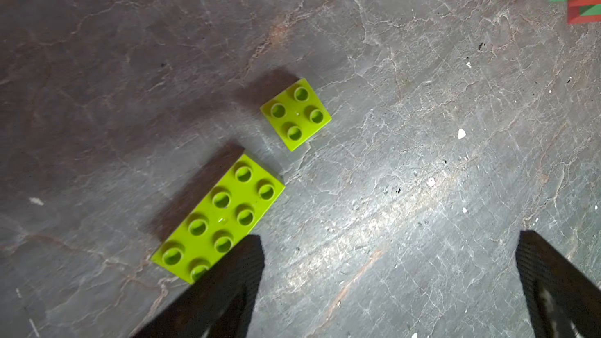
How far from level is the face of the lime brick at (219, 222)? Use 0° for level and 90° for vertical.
1°.

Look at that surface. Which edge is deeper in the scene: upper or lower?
Lower.

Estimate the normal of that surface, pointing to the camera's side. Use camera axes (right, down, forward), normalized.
x=0.13, y=0.19, z=-0.97

